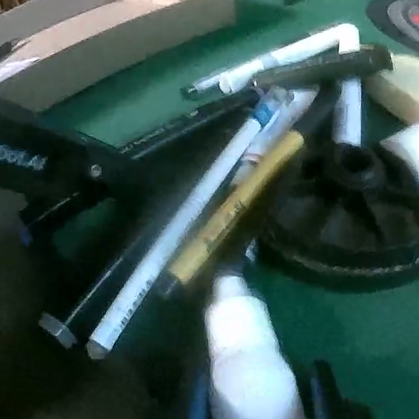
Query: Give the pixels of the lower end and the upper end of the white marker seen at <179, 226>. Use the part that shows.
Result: <92, 358> and <274, 99>
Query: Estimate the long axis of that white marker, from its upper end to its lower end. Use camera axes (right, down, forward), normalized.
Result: (-0.49, 0.71, -0.51)
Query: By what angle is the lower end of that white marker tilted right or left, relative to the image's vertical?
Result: Left by 35 deg
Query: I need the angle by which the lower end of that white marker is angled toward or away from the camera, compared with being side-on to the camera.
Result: Toward by 31 deg
